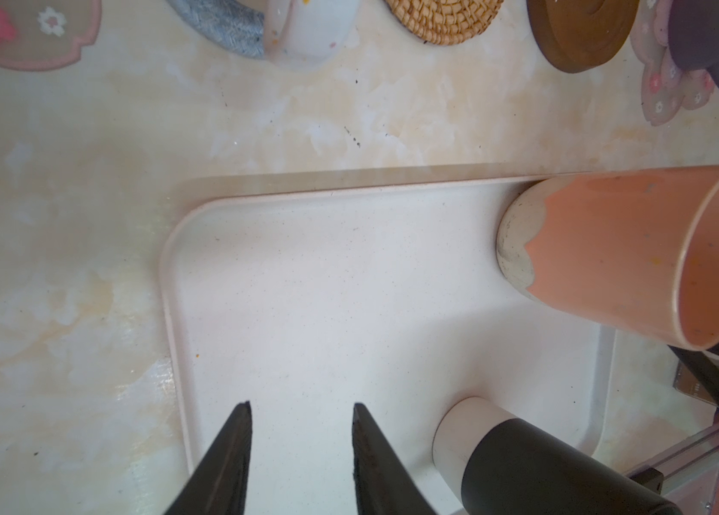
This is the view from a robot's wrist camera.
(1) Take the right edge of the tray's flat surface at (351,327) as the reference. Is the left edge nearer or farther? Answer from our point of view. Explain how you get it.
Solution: Normal (right, down, forward): x=0.50, y=0.16, z=-0.85
Result: Nearer.
